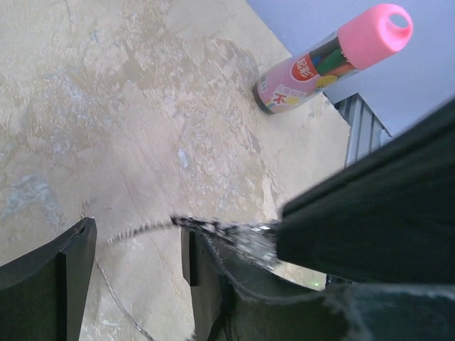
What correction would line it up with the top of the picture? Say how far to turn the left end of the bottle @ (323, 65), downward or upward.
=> Turn it up by 31 degrees.
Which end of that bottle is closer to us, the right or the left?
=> Right.
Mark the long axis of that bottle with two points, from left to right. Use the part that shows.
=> (257, 104) and (408, 14)
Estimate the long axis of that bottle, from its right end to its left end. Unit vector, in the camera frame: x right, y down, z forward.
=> x=-0.69, y=0.30, z=0.66
